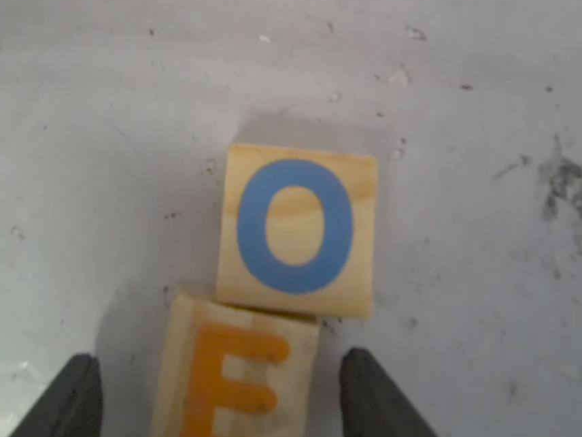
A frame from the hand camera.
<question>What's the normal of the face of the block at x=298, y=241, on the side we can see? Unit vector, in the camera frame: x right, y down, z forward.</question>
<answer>[0.14, 0.07, -0.99]</answer>
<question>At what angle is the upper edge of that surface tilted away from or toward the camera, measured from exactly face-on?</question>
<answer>7 degrees toward the camera</answer>
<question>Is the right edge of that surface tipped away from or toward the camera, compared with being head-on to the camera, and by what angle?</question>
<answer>9 degrees away from the camera</answer>
